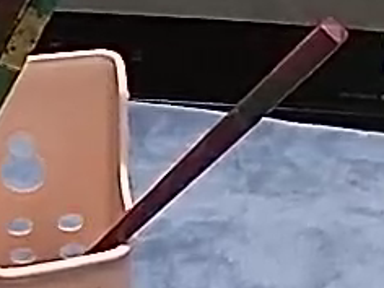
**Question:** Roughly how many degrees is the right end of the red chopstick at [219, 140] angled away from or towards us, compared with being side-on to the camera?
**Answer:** Towards us by 41 degrees

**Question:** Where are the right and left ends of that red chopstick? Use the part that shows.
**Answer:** [341, 24] and [95, 255]

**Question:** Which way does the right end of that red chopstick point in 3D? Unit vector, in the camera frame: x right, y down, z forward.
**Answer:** x=0.54, y=-0.52, z=-0.66

